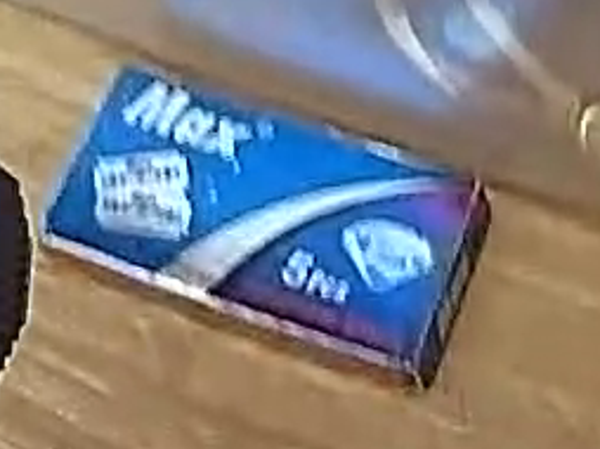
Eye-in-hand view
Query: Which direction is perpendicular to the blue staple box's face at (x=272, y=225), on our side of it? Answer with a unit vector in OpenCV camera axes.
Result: (-0.05, -0.43, -0.90)
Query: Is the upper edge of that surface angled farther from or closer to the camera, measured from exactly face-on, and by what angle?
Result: Farther by 26 deg
